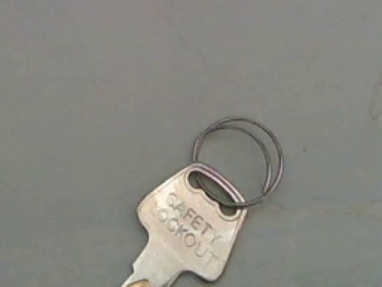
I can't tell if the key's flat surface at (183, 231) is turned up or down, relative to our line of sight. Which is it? Up
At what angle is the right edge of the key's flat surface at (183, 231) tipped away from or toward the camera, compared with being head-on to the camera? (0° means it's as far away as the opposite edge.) Away by 2 degrees
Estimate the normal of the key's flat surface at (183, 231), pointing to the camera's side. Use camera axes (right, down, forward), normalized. (0.04, -0.31, -0.95)
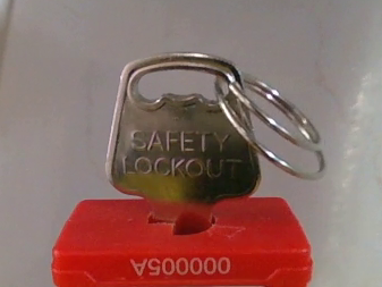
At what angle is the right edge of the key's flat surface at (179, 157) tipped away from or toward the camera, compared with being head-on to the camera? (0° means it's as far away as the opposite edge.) Toward by 7 degrees
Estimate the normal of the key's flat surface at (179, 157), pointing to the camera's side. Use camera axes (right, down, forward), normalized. (-0.09, -0.13, -0.99)
